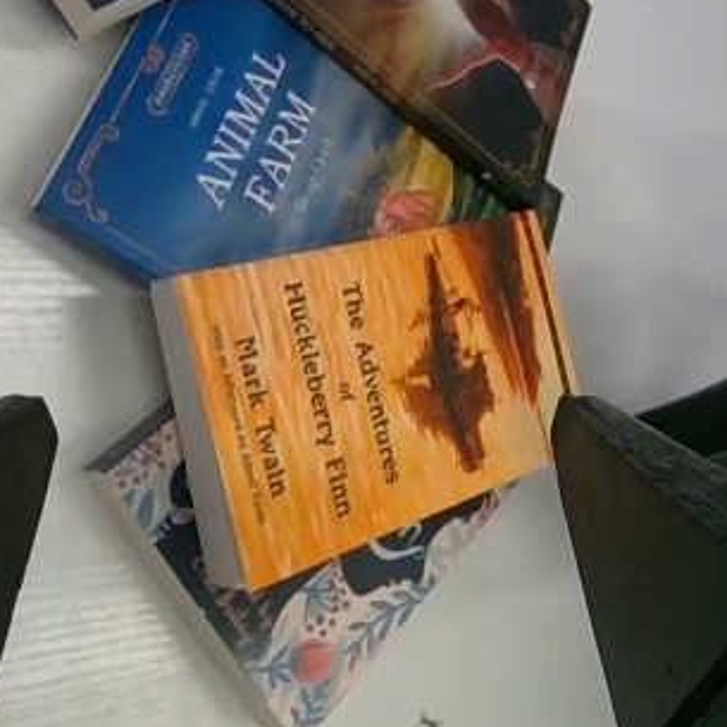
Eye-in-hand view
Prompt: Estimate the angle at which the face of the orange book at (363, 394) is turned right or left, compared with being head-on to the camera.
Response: 37° right

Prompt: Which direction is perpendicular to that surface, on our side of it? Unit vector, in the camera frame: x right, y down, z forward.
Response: x=0.60, y=-0.06, z=-0.79

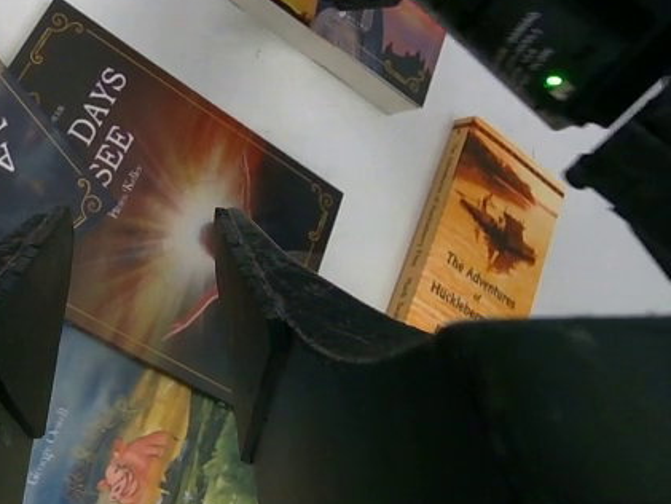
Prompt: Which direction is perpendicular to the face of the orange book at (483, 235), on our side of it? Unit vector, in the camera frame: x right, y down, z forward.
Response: x=0.64, y=0.01, z=-0.77

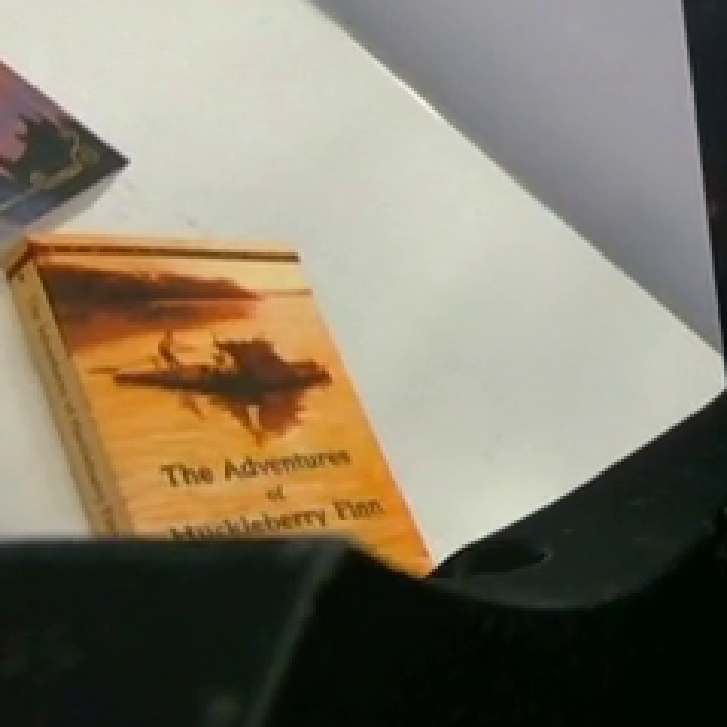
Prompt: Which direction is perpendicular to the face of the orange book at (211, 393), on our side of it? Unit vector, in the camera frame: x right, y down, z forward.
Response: x=0.53, y=-0.54, z=-0.65

